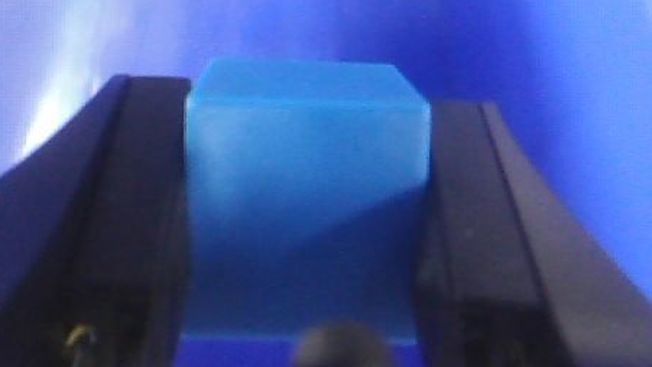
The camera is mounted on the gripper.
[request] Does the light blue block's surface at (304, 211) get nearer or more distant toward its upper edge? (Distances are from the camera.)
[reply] Nearer
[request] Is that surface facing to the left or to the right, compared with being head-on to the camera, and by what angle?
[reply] 0°
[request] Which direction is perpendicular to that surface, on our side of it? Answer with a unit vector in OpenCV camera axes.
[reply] [0.03, 0.48, -0.88]
